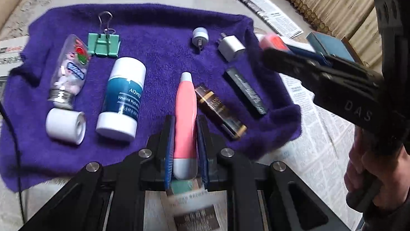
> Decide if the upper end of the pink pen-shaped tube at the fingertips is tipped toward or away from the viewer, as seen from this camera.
Away from the viewer
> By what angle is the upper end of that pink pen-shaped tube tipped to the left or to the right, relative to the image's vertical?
To the right by 2°
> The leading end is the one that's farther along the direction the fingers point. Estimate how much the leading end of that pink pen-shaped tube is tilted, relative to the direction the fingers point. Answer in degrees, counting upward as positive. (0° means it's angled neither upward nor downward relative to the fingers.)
38
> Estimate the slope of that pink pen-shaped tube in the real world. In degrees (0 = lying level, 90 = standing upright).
1°
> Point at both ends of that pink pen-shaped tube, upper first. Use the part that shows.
186,72 and 183,179
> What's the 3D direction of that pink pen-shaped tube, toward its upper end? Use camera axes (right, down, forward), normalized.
(-0.03, -0.92, 0.40)
